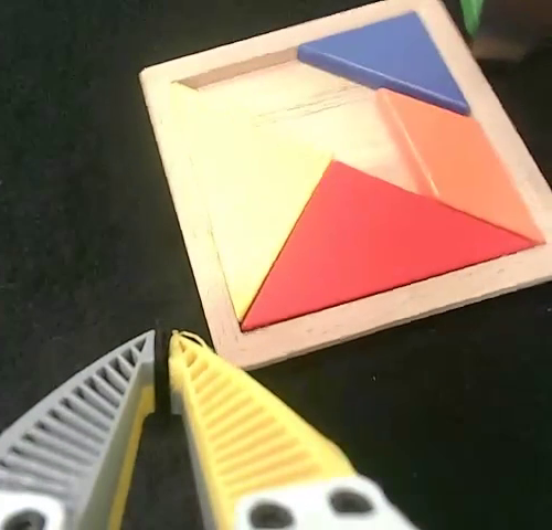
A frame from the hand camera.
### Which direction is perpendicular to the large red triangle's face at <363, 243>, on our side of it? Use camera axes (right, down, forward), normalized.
[0.05, -0.30, -0.95]

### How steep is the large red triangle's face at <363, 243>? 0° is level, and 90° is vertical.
0 degrees.

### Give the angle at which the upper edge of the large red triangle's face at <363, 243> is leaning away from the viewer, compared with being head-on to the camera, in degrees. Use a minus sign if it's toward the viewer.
20

